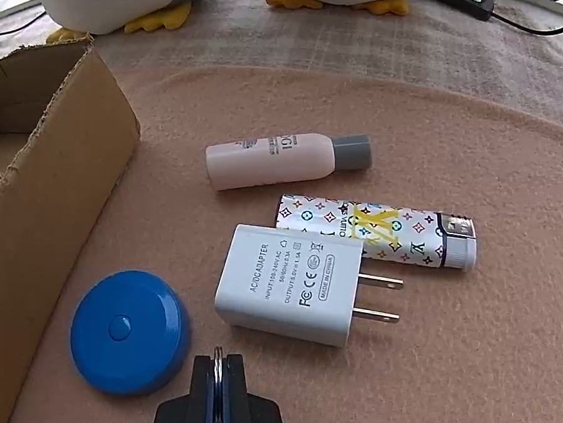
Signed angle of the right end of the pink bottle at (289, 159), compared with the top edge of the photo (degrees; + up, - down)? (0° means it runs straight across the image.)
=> 8
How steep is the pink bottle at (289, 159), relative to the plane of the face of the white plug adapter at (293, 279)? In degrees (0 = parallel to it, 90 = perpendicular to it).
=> 4 degrees
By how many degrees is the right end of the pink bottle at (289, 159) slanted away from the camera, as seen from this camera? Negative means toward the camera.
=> 5
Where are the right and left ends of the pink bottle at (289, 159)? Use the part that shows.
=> (371, 149) and (207, 172)
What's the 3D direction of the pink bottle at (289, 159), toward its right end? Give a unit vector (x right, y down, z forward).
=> (0.99, -0.15, 0.04)
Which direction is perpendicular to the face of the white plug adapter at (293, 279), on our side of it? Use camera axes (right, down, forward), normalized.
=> (-0.13, -0.54, -0.84)
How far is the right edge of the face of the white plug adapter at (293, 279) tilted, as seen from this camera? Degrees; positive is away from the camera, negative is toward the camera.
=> -6
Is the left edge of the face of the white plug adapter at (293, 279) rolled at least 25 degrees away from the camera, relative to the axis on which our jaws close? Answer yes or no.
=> no
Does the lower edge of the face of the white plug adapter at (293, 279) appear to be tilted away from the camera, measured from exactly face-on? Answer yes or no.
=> no
